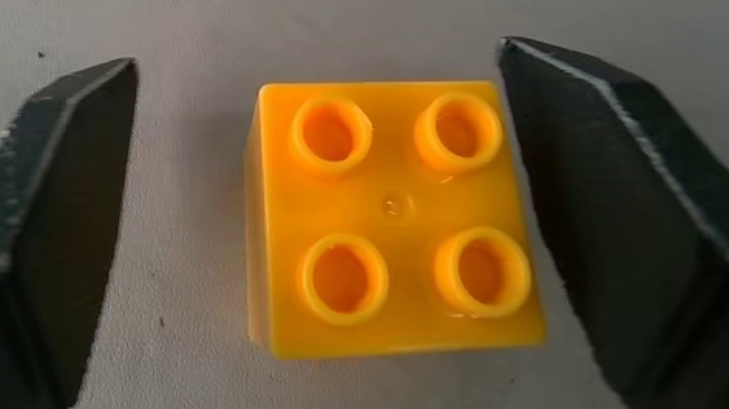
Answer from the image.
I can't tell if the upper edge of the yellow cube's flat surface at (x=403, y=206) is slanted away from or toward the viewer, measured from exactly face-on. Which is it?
Away from the viewer
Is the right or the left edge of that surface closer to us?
The left edge
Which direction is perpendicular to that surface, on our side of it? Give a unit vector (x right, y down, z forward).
[0.20, -0.14, -0.97]
